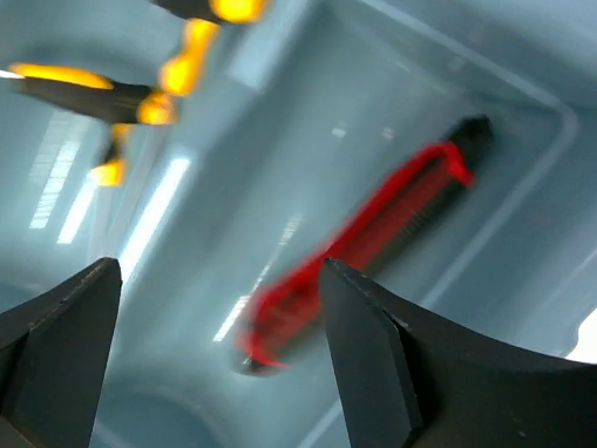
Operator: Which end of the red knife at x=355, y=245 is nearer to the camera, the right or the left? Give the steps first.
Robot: Ends: left x=231, y=355; right x=492, y=123
Axis, right to left (right, down, forward): [-0.70, 0.68, 0.24]
Result: right
